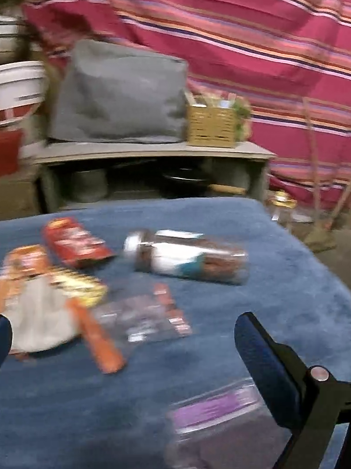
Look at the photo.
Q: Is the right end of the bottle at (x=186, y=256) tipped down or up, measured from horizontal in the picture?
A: down
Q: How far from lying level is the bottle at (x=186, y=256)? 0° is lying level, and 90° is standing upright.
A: 2°
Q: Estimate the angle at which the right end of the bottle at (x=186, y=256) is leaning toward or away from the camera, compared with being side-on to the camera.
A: toward the camera by 2°
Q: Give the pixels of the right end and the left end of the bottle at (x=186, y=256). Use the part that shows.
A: (x=248, y=267) and (x=124, y=246)
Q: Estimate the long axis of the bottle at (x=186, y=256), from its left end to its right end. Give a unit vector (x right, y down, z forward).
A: [0.98, 0.16, -0.09]
